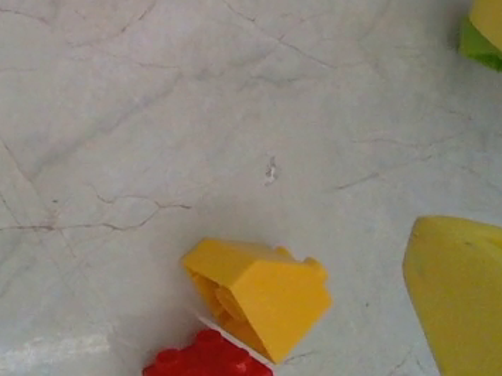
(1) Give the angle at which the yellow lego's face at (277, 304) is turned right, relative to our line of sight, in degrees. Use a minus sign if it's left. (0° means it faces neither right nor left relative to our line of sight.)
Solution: 39
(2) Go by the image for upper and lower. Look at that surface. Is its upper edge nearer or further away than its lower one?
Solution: Nearer.
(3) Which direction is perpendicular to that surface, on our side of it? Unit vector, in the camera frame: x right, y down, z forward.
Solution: (0.58, 0.13, -0.80)
